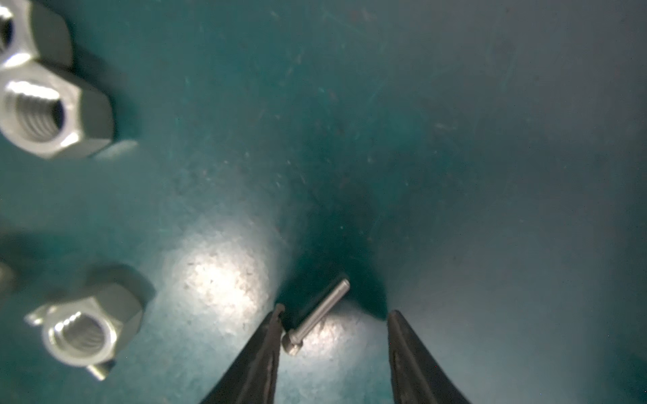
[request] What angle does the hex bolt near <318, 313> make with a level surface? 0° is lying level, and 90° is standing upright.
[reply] 3 degrees
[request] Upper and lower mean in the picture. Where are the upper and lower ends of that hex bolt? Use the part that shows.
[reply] <349, 281> and <284, 350>
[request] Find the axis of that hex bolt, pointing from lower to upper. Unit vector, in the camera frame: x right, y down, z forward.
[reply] (0.70, -0.71, -0.06)
